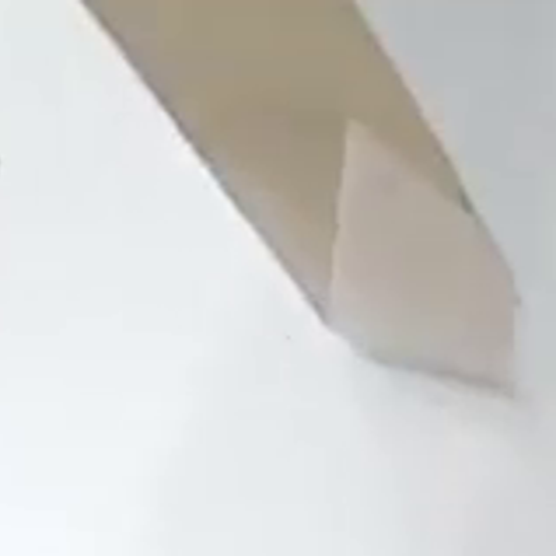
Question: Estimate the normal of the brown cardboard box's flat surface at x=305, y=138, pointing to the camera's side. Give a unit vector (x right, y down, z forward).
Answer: [0.03, 0.85, -0.52]

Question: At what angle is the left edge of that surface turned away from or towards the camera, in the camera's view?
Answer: 3° towards the camera

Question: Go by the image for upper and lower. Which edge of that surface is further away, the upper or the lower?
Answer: The lower edge

